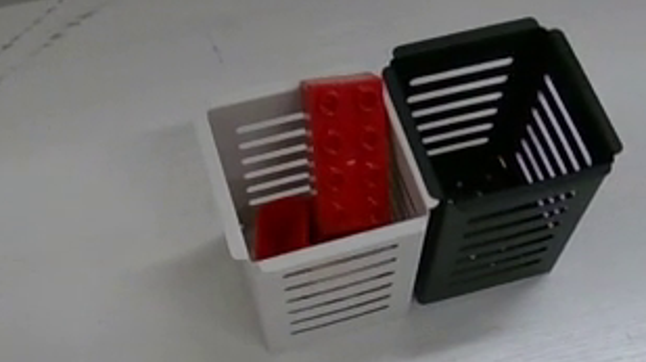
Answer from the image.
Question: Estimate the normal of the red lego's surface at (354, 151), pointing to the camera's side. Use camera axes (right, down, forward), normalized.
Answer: [0.12, 0.23, -0.97]

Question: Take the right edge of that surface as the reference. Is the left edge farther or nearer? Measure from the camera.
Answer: Nearer.

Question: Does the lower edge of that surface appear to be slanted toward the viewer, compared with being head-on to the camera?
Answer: No.

